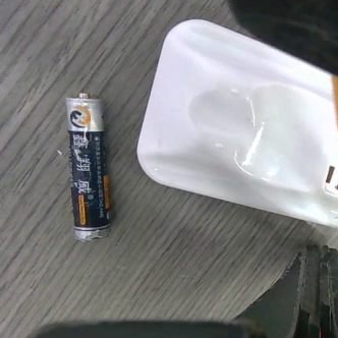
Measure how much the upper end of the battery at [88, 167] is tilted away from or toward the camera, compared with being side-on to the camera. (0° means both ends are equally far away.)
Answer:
toward the camera by 10°
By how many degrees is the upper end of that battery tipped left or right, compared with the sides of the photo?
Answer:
left by 6°
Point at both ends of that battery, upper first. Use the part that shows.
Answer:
[81, 93] and [96, 239]
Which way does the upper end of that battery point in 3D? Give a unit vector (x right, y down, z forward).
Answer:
(-0.03, -0.98, -0.18)
